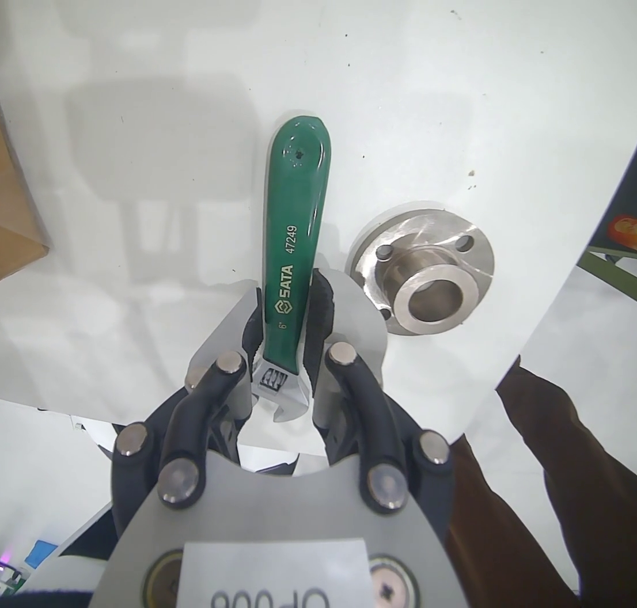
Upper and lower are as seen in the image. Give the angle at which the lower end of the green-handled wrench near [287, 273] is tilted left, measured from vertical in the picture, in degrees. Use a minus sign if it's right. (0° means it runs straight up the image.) 5
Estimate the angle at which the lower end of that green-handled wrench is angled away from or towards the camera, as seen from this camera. 31° away.
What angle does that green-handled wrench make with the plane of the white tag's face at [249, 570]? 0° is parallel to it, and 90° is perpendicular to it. 83°.
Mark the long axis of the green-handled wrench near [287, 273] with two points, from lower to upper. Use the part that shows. [273, 421] and [300, 115]
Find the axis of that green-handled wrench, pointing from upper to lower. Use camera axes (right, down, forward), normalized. (-0.14, 0.87, 0.48)
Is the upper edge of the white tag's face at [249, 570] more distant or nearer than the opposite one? More distant.
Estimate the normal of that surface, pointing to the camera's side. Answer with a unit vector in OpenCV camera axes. (0.10, -0.81, -0.58)
